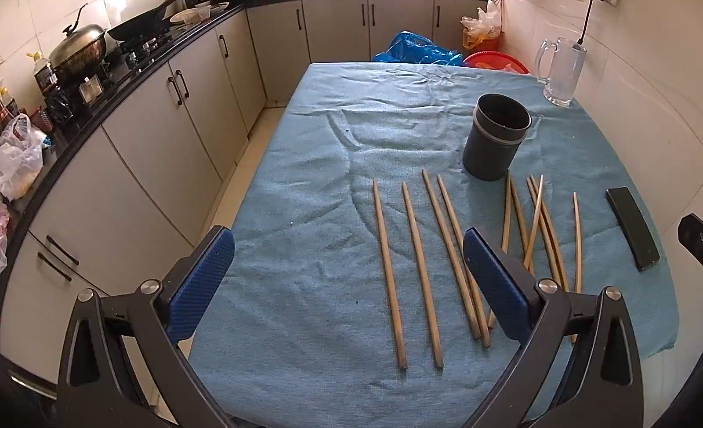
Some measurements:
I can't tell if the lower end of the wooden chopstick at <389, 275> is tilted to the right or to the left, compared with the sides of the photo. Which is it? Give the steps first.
Ends: lower <403, 370>; upper <373, 179>
Result: to the right
